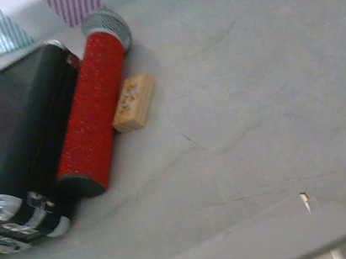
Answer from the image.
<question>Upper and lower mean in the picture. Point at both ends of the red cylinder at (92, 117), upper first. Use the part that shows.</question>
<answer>(107, 32) and (78, 196)</answer>
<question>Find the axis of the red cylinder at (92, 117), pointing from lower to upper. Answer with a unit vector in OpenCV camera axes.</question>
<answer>[0.04, -0.78, 0.63]</answer>
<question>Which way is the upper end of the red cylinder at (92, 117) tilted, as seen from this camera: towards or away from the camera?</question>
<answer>Away from the camera.</answer>
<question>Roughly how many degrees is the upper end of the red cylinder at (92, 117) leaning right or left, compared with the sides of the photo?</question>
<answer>10 degrees right.</answer>
